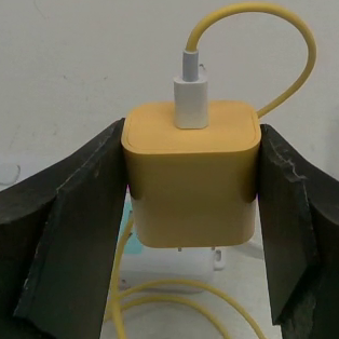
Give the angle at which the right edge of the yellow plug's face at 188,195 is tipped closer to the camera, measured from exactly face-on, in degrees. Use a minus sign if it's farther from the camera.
2

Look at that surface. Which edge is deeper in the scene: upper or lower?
lower

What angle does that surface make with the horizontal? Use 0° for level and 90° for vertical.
70°

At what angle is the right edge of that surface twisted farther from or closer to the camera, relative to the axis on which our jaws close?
1° farther

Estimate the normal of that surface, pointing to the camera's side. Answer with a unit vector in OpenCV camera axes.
(-0.06, 0.67, -0.74)

